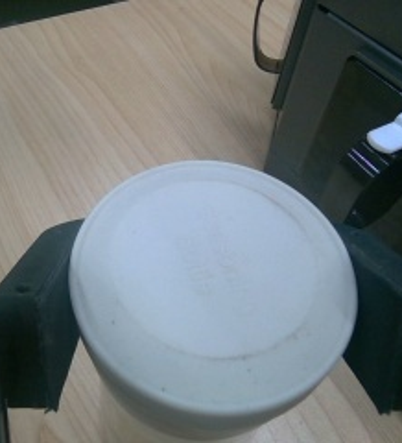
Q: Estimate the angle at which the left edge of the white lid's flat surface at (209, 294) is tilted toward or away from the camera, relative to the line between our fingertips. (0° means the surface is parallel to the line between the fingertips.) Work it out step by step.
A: Normal (right, down, forward): (0.12, -0.61, -0.78)
Line between the fingertips: (1.00, 0.01, 0.10)
Result: 2° toward
